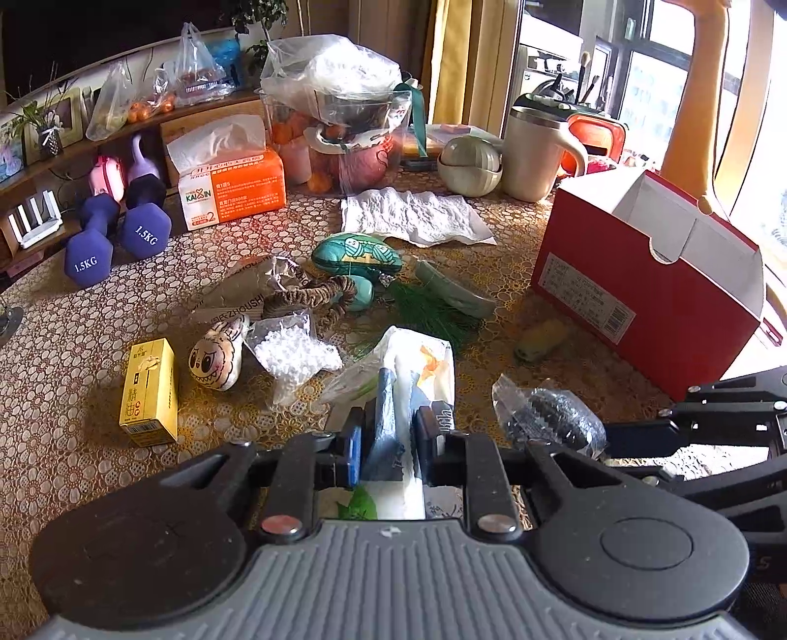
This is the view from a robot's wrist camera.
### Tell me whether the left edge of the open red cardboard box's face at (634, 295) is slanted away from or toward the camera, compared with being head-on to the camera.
away

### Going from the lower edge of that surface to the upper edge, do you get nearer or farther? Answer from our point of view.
nearer

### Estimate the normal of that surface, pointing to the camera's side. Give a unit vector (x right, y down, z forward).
x=-0.80, y=0.37, z=-0.48

